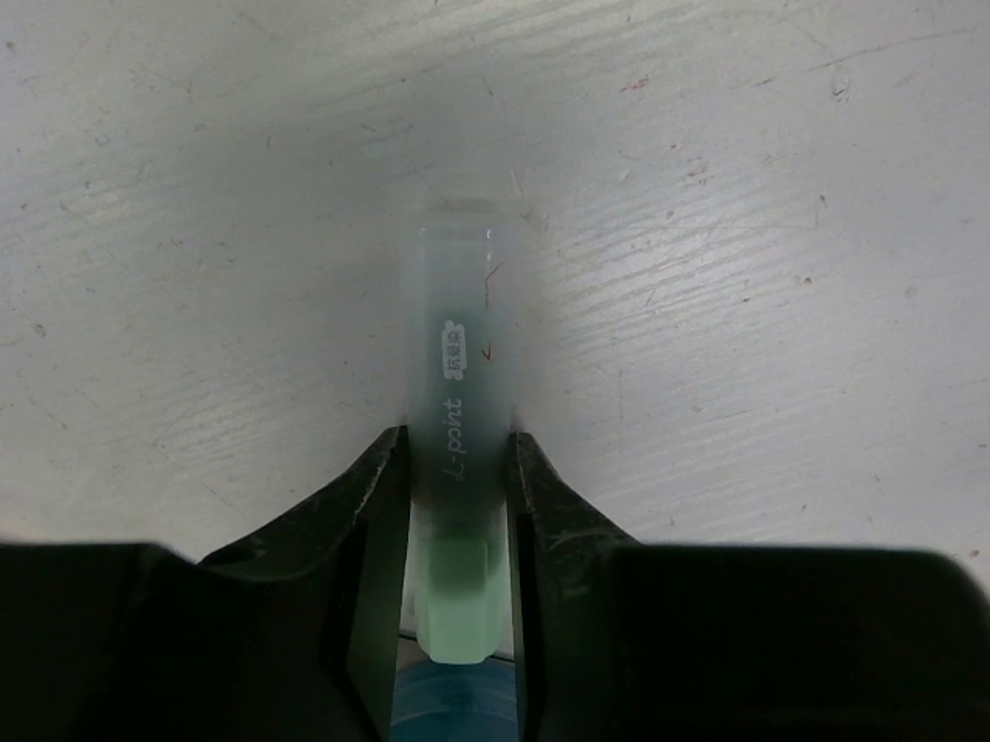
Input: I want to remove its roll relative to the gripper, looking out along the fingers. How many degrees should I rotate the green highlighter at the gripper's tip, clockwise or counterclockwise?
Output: Turn it counterclockwise by 2 degrees.
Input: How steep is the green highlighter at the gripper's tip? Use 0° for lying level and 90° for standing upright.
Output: 6 degrees.
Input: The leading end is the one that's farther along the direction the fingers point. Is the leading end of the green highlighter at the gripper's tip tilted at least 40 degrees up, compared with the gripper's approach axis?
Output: Yes.
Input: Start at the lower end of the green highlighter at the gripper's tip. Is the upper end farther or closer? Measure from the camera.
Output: Closer.
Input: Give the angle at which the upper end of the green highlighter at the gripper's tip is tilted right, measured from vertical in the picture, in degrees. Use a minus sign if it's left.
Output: 1
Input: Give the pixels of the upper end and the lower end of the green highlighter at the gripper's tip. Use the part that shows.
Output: (462, 204) and (456, 663)
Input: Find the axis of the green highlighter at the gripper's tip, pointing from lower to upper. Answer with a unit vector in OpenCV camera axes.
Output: x=0.03, y=-0.95, z=-0.30
